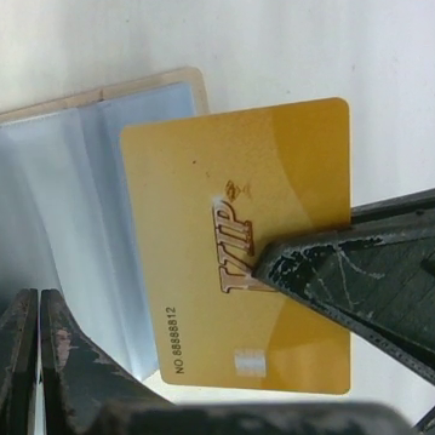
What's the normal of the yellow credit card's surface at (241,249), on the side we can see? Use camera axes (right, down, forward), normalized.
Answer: (-0.09, 0.37, -0.93)
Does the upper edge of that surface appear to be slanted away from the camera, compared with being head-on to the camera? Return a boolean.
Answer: False
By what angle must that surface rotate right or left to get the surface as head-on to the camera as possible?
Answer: Turn it 3° right
